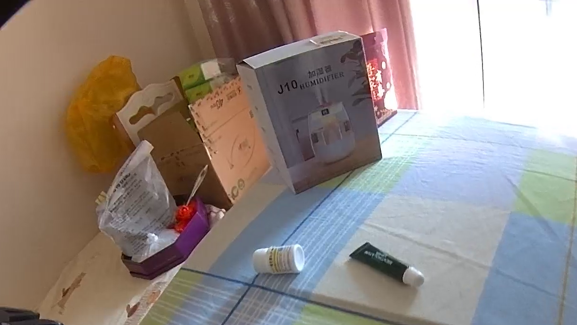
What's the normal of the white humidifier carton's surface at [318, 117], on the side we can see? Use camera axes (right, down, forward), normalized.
[0.29, 0.32, -0.90]

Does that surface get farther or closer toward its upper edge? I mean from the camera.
closer

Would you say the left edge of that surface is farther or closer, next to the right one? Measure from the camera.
closer

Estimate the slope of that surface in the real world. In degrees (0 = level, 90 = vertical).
89 degrees

